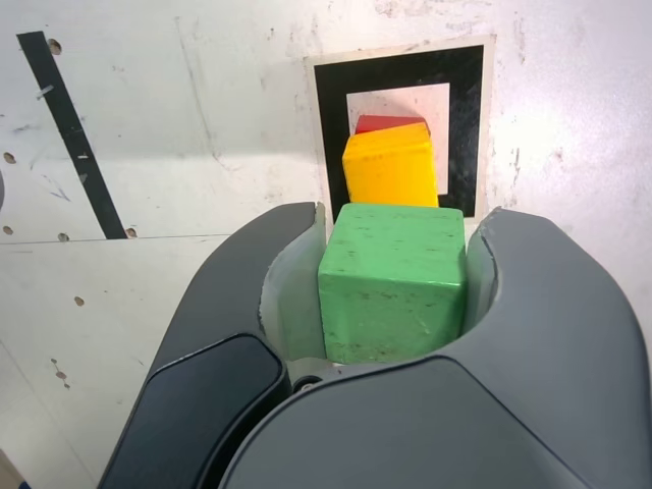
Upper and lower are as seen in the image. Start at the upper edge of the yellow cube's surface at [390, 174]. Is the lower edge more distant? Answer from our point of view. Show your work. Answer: Normal (right, down, forward): x=-0.15, y=0.51, z=-0.84
Result: Yes.
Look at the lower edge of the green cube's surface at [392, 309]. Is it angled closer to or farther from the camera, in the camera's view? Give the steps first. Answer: Normal (right, down, forward): x=-0.22, y=0.51, z=-0.83
Result: Farther.
